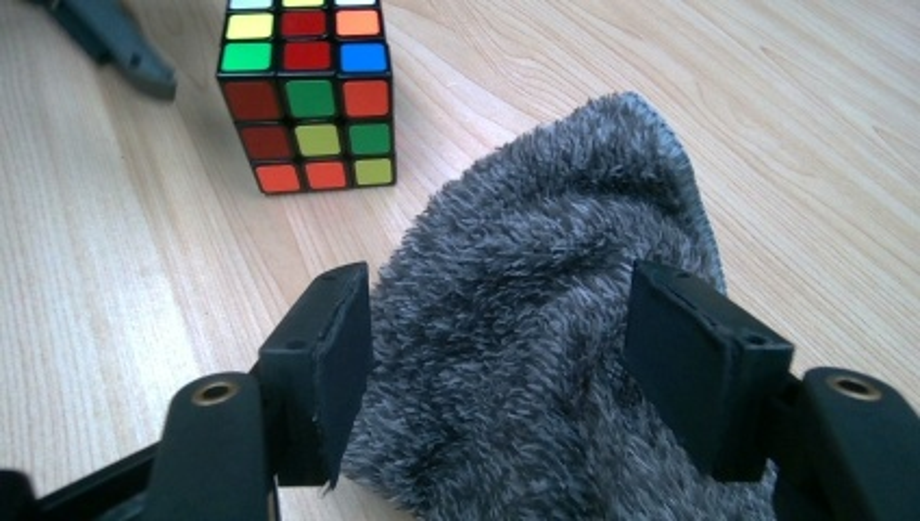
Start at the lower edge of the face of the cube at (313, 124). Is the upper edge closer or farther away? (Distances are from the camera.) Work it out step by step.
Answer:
Normal (right, down, forward): x=0.18, y=0.82, z=-0.54
Result: Closer
